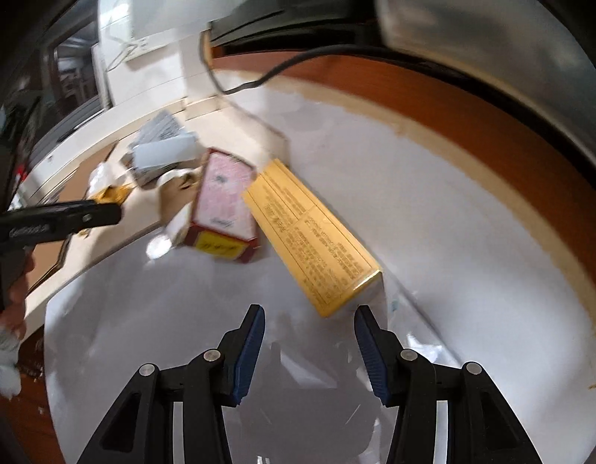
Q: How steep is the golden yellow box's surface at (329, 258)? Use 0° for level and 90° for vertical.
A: 32°
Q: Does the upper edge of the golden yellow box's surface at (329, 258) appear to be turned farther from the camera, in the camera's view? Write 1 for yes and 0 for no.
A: 1
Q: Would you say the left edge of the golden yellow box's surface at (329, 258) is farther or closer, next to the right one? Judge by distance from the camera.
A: Farther
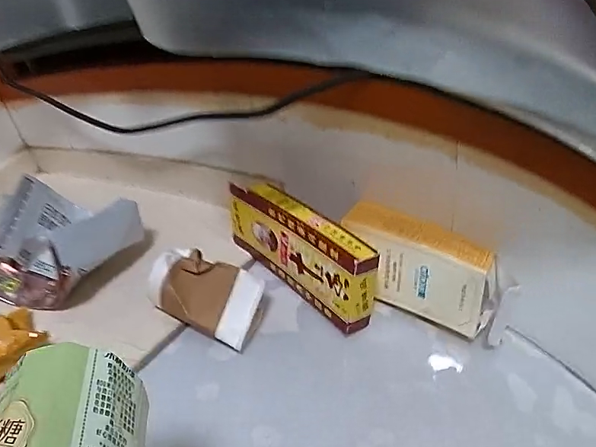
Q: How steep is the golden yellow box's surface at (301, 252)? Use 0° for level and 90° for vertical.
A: 82°
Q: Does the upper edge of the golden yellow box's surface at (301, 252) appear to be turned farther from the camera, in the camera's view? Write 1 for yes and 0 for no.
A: 0
